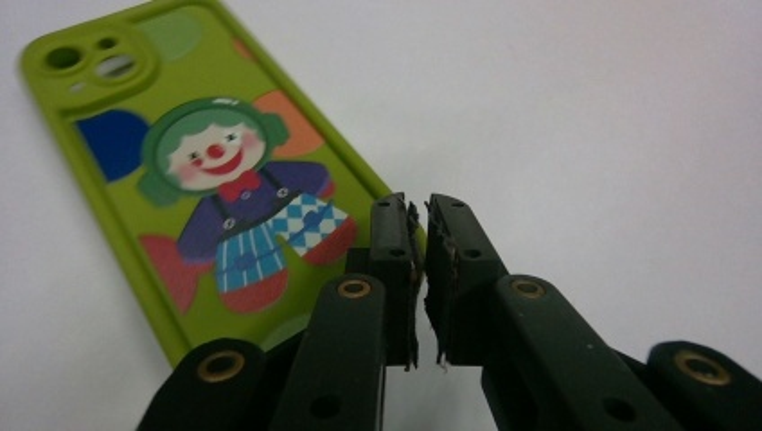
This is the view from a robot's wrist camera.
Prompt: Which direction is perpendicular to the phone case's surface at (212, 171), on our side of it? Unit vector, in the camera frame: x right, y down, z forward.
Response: [0.08, -0.45, -0.89]

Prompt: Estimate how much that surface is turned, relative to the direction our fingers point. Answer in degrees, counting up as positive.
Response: 45

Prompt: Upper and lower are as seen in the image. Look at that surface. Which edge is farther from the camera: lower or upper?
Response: the upper edge

